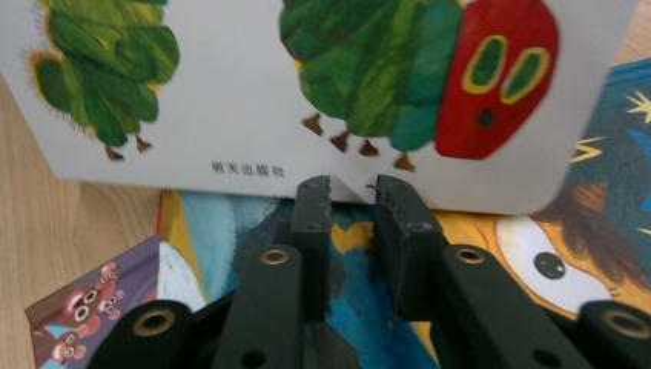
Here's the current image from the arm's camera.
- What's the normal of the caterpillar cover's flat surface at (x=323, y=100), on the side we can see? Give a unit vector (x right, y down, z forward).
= [-0.13, 0.47, -0.87]
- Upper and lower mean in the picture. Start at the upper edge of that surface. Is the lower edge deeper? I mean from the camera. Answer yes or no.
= Yes.
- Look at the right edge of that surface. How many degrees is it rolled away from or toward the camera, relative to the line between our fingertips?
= Toward by 8 degrees.
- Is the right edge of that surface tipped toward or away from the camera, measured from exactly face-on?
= Toward.
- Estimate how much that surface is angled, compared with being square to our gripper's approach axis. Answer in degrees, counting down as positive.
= 10
